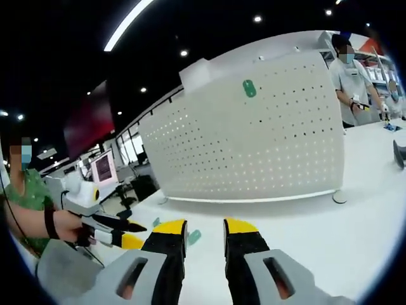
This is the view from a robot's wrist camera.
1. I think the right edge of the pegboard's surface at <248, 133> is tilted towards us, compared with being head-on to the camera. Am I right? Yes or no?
Yes.
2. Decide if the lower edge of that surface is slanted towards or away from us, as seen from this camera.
Away from us.
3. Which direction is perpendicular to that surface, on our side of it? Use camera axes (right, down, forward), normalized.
(-0.51, 0.31, -0.80)
